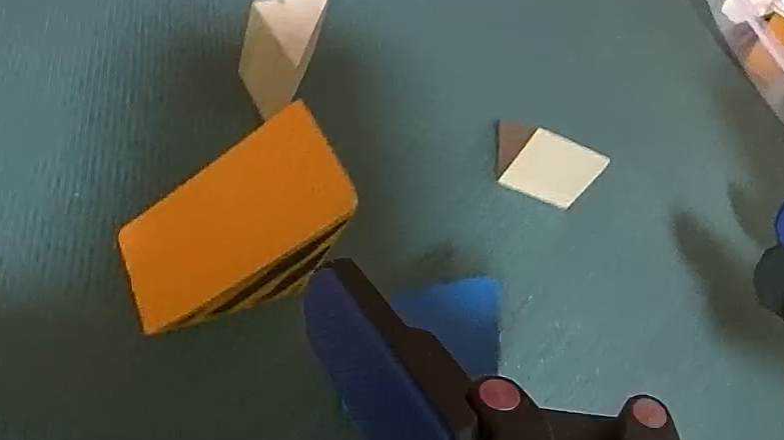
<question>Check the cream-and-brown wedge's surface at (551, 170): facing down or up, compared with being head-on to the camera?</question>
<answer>Down.</answer>
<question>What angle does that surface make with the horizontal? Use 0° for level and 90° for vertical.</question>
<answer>89°.</answer>
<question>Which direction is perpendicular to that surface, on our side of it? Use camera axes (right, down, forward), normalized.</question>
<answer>(-0.13, 0.78, -0.61)</answer>
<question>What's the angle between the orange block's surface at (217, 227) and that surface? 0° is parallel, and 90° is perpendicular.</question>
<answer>64°.</answer>
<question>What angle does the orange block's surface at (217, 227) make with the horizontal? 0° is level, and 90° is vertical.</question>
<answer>39°.</answer>
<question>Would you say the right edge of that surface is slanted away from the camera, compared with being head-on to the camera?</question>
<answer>No.</answer>
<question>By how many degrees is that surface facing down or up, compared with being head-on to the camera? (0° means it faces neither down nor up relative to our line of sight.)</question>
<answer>Up by 14°.</answer>
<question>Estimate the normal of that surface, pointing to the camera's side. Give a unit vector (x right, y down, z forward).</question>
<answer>(-0.19, -0.21, -0.96)</answer>
